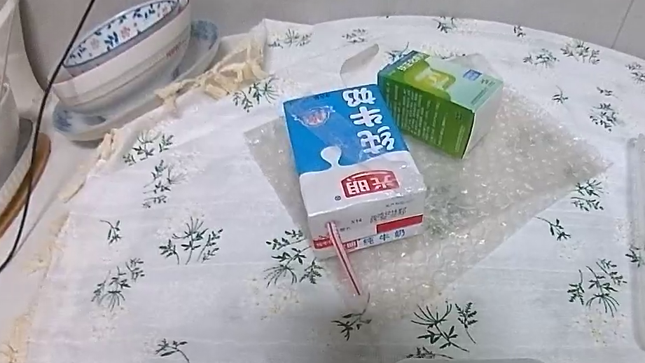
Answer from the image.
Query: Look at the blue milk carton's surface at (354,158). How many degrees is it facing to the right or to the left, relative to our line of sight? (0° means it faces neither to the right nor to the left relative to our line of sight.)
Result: Left by 4 degrees
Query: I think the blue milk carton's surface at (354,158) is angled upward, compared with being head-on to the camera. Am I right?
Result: Yes
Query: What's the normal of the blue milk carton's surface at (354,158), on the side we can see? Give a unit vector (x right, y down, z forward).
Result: (-0.12, -0.69, -0.72)
